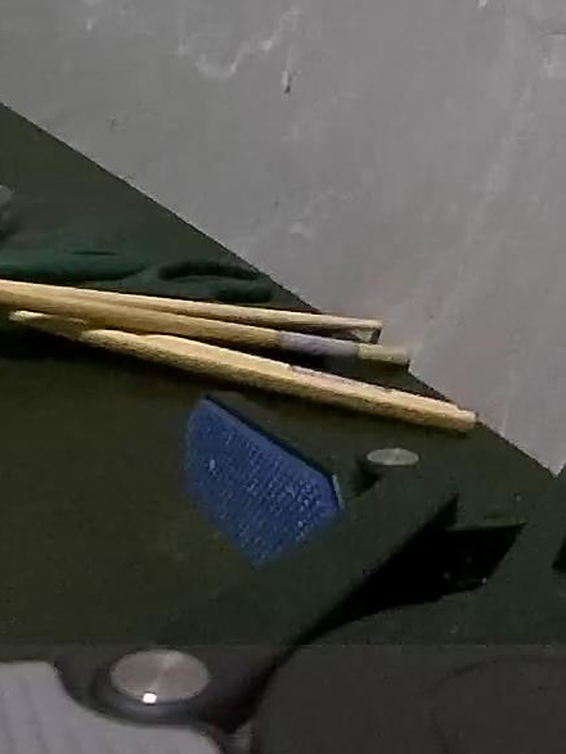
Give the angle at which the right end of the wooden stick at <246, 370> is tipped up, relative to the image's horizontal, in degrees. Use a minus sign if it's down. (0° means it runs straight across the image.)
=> -13
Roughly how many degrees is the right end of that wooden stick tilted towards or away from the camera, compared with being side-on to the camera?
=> 10° away
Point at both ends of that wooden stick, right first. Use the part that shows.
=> <478, 421> and <13, 313>
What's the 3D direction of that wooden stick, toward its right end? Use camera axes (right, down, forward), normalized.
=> [0.95, 0.23, 0.21]
